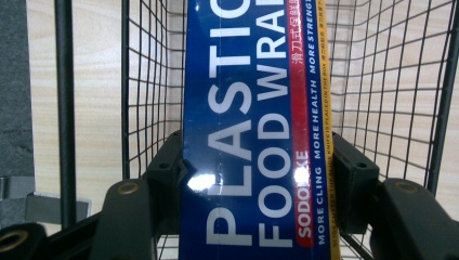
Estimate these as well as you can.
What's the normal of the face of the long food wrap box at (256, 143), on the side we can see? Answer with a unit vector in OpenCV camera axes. [-0.02, -0.12, -0.99]
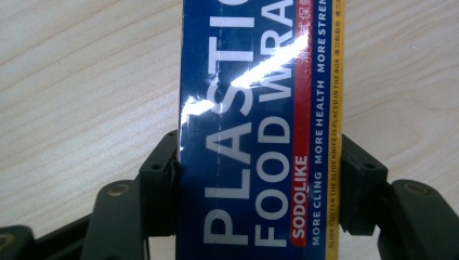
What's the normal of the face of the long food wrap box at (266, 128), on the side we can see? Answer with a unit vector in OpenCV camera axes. [0.00, -0.01, -1.00]
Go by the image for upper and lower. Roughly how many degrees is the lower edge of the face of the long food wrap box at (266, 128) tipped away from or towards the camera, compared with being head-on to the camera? 1° towards the camera
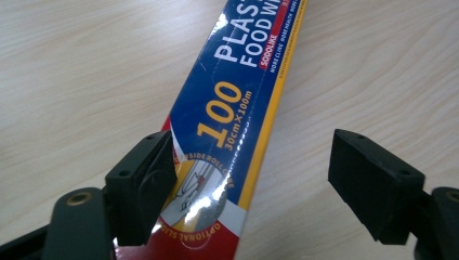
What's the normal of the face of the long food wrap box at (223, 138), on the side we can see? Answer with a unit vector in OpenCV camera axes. [0.03, -0.41, -0.91]
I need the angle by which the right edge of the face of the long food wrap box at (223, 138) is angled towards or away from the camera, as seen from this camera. 1° away from the camera
